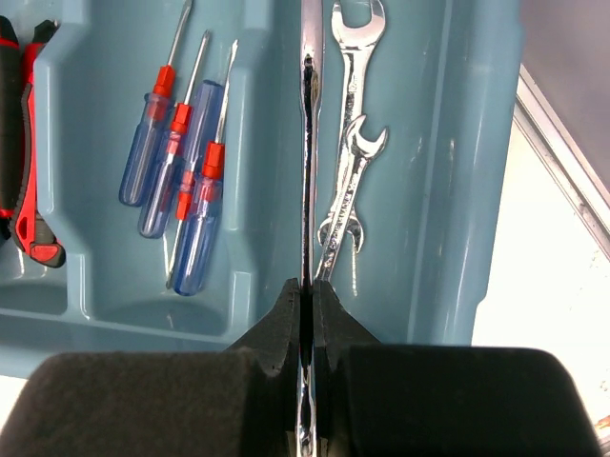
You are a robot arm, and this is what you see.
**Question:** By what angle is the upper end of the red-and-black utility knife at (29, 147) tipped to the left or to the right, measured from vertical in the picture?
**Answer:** 0°

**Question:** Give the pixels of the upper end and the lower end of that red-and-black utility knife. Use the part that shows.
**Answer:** (29, 14) and (28, 268)

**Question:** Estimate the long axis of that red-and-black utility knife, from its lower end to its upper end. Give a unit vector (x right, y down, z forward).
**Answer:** (0.01, -1.00, 0.00)

